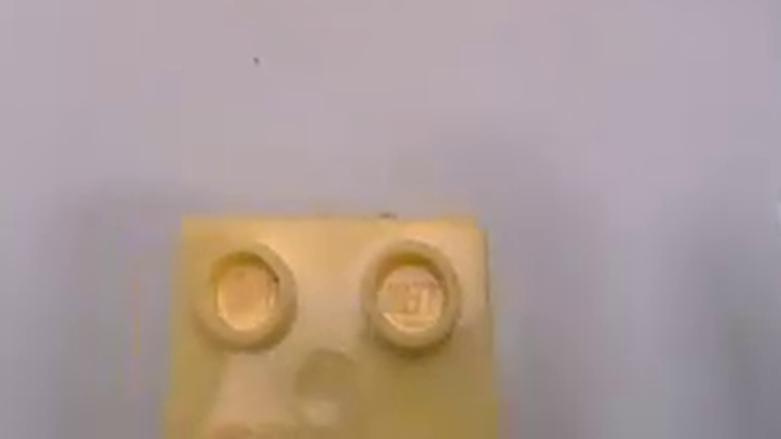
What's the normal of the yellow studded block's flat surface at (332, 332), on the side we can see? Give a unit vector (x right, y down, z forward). x=0.02, y=-0.18, z=-0.98
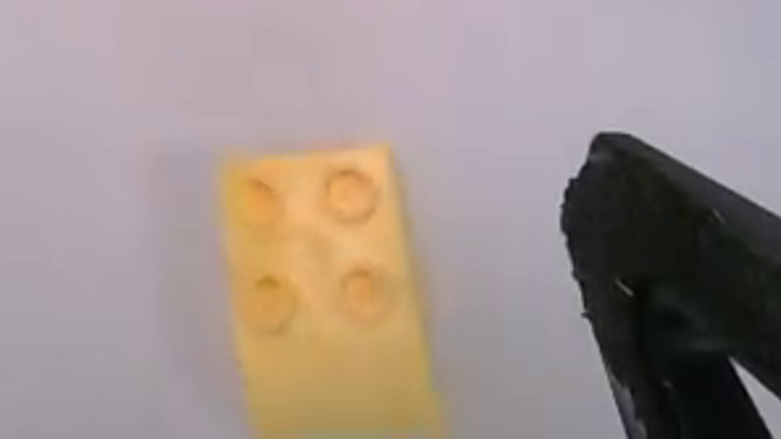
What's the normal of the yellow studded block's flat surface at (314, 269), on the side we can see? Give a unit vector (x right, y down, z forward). x=-0.04, y=-0.02, z=-1.00
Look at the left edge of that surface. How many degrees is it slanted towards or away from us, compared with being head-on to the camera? 6 degrees away
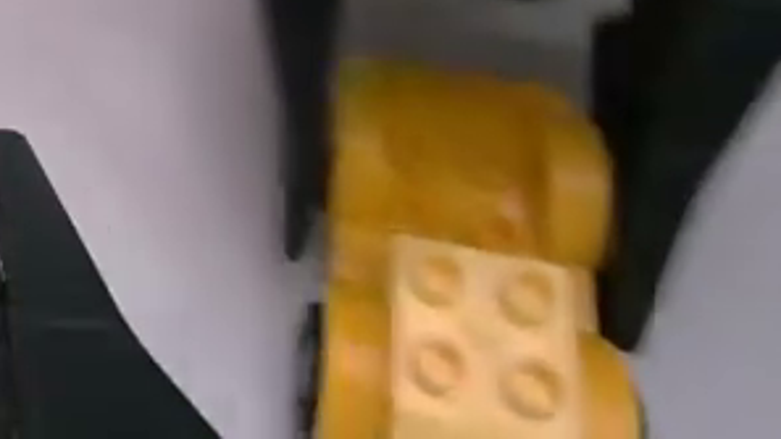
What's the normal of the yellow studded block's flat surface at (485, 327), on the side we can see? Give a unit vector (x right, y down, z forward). x=0.17, y=-0.35, z=-0.92
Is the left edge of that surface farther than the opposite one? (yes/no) no
